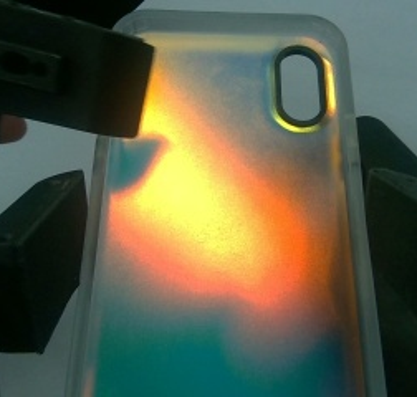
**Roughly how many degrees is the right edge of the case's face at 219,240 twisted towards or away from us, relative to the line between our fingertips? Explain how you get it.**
Normal (right, down, forward): [0.00, -0.25, -0.97]
Line between the fingertips: [1.00, 0.01, 0.03]
Result: Towards by 2°.

